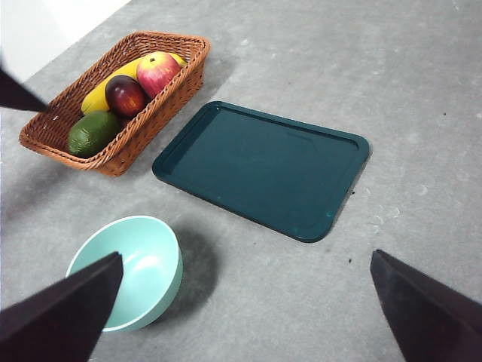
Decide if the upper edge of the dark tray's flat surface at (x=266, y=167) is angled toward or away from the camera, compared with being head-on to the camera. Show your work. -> Normal (right, down, forward): (-0.24, -0.60, -0.76)
Result: Away from the camera.
